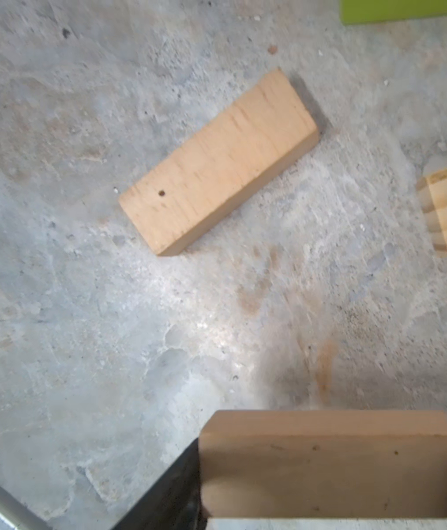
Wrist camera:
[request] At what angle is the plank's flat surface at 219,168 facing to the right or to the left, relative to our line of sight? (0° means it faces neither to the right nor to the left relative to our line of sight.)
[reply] Left by 22 degrees.
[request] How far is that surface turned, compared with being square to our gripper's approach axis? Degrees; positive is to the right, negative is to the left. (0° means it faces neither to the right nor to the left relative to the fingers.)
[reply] -2
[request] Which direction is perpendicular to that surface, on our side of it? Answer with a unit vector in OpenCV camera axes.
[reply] (-0.36, 0.01, -0.93)
